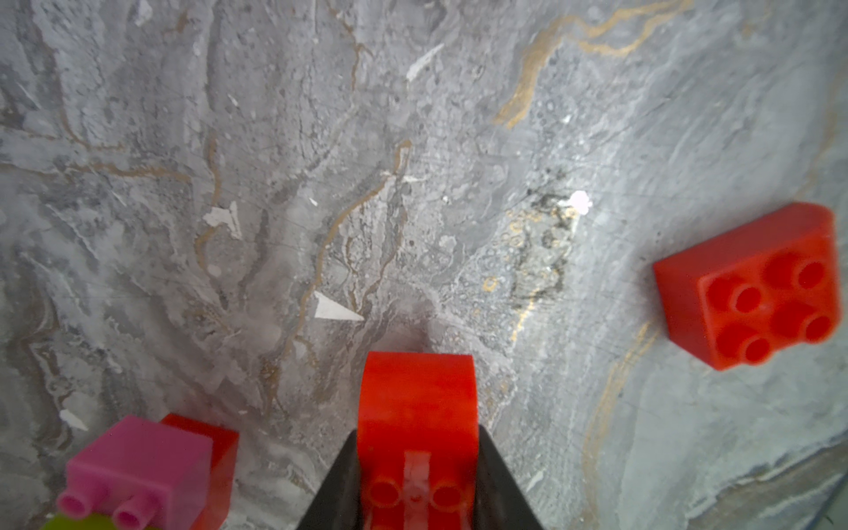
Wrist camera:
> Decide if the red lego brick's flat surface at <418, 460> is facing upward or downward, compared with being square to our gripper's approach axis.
Upward
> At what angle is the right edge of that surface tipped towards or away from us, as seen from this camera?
Towards us by 4°
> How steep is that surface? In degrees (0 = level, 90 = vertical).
18°
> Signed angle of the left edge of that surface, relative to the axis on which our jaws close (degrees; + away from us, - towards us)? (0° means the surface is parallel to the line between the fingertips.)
4
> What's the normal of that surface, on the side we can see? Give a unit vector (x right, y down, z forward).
(-0.04, -0.05, -1.00)
